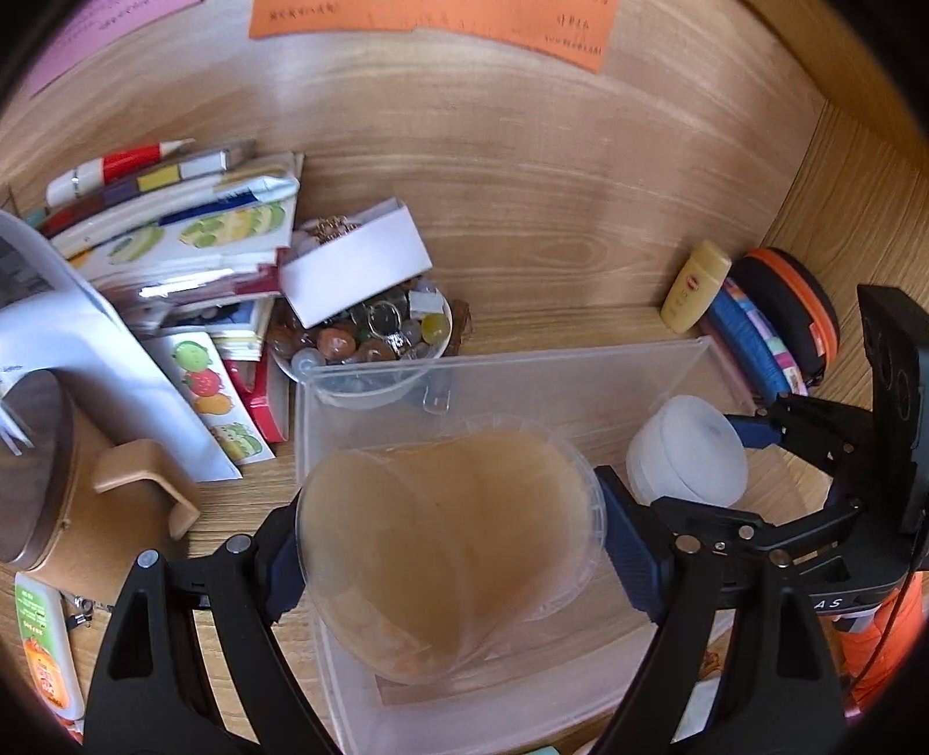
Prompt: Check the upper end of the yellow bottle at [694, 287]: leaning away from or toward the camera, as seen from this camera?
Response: toward the camera

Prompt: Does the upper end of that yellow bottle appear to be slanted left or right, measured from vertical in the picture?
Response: right

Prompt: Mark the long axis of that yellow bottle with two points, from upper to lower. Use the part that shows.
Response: [718, 246] and [669, 328]

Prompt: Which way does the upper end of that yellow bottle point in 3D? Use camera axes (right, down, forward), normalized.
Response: (0.14, -0.63, -0.76)

